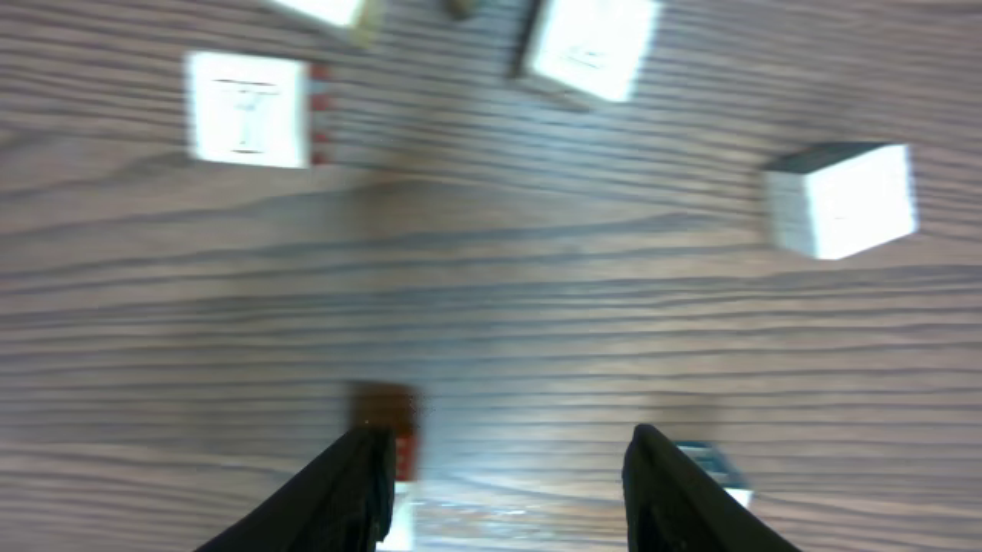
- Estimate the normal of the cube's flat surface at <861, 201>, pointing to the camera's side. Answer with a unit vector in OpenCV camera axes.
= x=0.04, y=0.26, z=-0.96
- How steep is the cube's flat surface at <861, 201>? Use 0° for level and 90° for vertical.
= 1 degree
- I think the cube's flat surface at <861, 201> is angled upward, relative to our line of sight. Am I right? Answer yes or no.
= no
